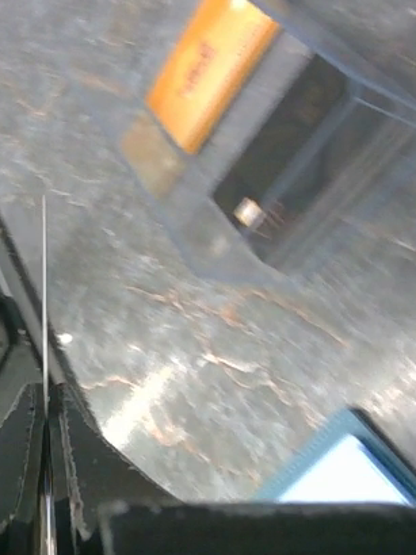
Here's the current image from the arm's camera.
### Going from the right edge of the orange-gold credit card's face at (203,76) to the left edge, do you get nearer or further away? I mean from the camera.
Further away.

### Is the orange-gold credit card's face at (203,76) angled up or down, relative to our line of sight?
Up.

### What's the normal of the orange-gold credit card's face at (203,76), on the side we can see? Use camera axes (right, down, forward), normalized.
(-0.69, -0.08, -0.72)

